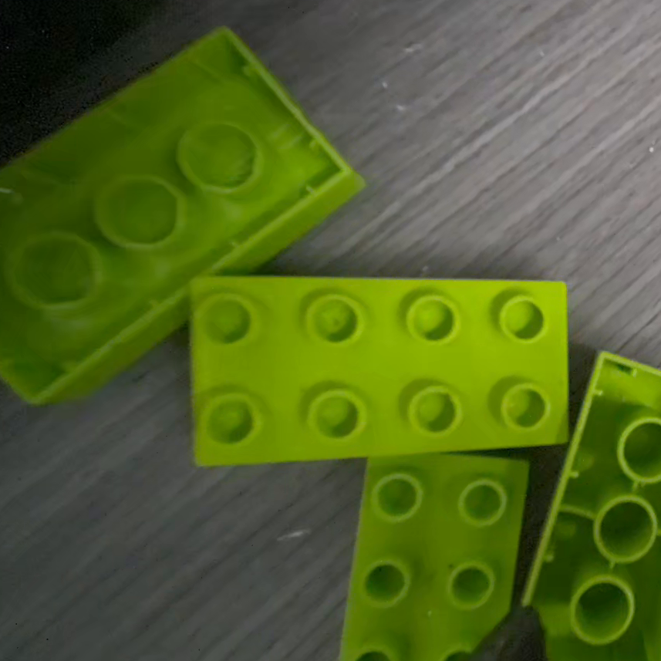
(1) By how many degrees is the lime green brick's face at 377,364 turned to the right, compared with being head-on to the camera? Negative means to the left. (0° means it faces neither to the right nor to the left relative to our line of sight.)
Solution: -18
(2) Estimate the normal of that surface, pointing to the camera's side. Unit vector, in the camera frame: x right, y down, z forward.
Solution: [-0.37, -0.01, -0.93]
